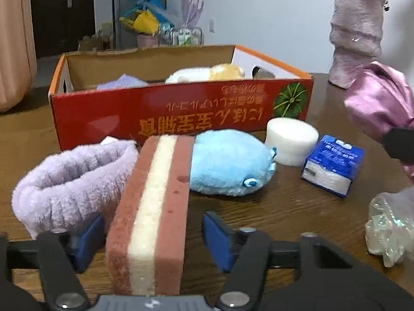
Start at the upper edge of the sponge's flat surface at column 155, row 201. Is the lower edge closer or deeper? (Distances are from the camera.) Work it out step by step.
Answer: Normal (right, down, forward): [0.10, -0.84, -0.53]
Result: closer
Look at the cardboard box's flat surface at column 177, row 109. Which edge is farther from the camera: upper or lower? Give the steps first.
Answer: Normal (right, down, forward): [0.38, 0.54, -0.75]
Result: lower
